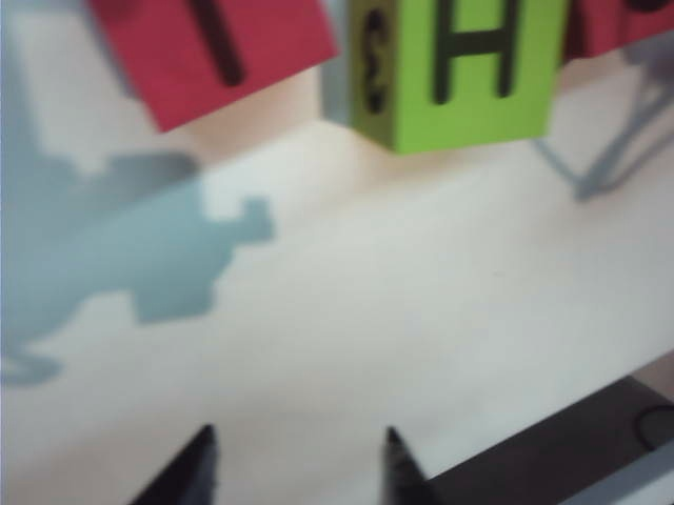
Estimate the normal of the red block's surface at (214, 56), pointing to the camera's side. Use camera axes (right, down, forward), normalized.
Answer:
[0.29, 0.37, -0.89]
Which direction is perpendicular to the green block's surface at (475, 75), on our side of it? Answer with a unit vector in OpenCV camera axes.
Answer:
[0.25, 0.37, -0.89]
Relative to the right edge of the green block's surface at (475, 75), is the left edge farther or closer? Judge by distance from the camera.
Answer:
closer
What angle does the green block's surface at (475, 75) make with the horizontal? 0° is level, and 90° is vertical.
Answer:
1 degree
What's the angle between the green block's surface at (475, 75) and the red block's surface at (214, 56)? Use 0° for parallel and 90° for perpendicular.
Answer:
2 degrees
